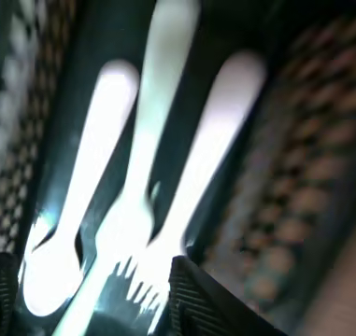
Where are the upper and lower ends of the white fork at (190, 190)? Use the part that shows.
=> (251, 52) and (131, 322)
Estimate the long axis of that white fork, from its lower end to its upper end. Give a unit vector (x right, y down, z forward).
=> x=0.38, y=-0.92, z=-0.12
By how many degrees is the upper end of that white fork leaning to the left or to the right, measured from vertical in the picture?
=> to the right by 24 degrees
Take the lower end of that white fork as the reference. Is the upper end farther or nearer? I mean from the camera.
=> nearer
